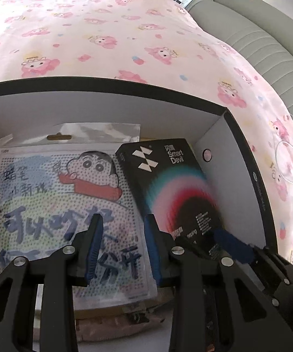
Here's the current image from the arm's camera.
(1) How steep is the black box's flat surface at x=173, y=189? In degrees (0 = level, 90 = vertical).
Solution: 7°.
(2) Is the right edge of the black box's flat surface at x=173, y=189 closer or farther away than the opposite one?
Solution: Farther away.
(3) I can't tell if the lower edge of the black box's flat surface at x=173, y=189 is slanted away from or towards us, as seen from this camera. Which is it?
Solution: Towards.
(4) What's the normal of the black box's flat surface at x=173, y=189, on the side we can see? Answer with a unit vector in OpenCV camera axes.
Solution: (0.45, -0.36, -0.82)
